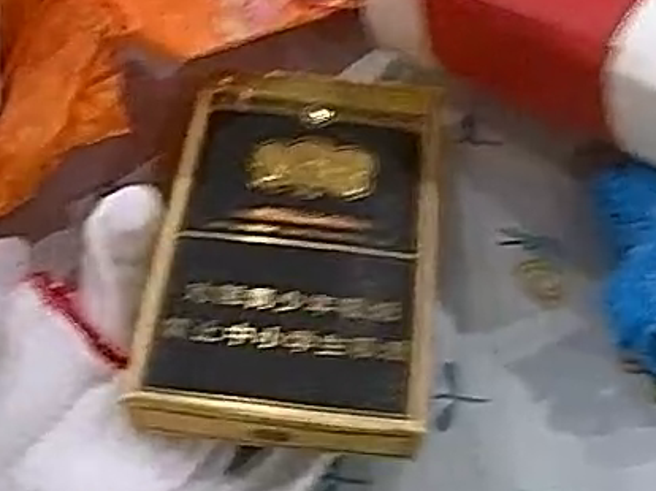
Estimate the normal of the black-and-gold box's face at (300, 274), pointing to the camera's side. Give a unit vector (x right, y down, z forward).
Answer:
[0.04, -0.62, -0.78]
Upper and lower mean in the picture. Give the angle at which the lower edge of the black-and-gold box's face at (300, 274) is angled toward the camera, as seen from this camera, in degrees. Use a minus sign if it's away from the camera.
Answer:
37
